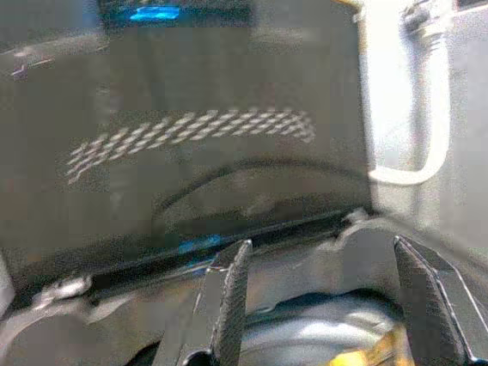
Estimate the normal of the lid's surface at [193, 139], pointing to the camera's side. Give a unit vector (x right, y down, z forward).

(0.25, 0.23, -0.94)

